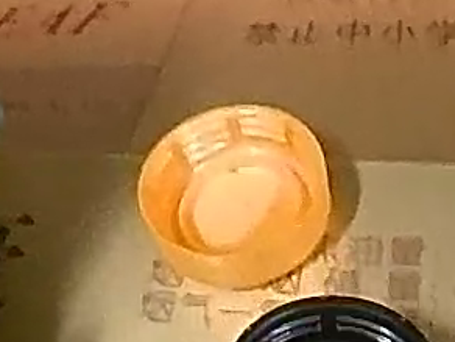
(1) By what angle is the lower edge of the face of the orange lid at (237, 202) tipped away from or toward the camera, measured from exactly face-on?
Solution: Toward by 21 degrees.
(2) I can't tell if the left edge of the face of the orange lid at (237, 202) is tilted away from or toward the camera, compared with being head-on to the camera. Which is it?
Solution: Away.
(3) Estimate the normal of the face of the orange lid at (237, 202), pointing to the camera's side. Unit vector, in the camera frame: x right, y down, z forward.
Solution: [-0.37, -0.36, -0.86]
